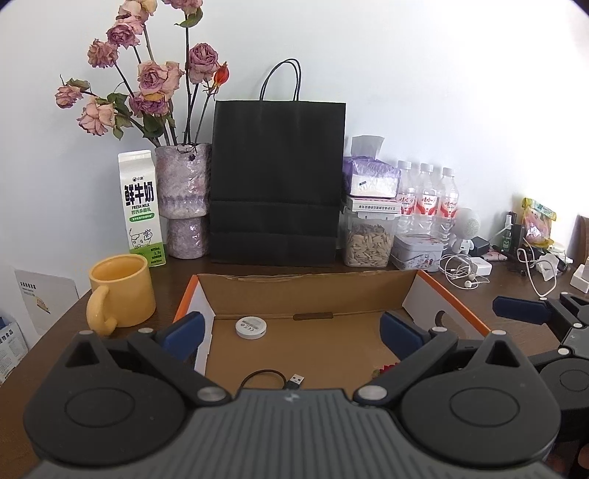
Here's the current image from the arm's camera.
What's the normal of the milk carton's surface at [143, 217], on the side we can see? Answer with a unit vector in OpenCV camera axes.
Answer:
[0.62, 0.27, -0.74]
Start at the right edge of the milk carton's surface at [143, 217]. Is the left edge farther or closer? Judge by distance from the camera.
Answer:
Closer
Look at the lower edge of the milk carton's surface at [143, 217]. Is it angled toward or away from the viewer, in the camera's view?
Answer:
Away from the viewer
